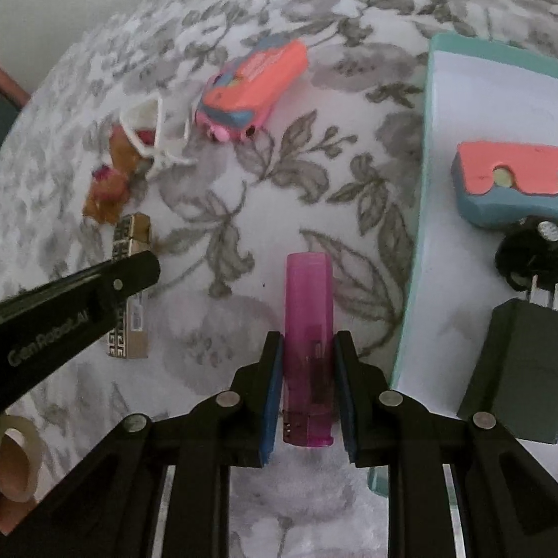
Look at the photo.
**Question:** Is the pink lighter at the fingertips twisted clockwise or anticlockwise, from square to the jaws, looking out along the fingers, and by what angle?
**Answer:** clockwise by 3°

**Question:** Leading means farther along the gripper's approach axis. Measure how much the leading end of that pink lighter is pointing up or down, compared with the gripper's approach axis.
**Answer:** up by 59°

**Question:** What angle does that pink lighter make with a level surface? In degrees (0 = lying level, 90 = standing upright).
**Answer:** 0°

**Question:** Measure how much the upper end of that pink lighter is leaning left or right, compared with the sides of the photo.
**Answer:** right by 2°

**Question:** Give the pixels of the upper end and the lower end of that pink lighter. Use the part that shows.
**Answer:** x=312, y=252 and x=304, y=446

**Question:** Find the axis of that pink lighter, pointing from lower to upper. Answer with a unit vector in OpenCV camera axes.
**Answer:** (0.06, -0.98, 0.20)

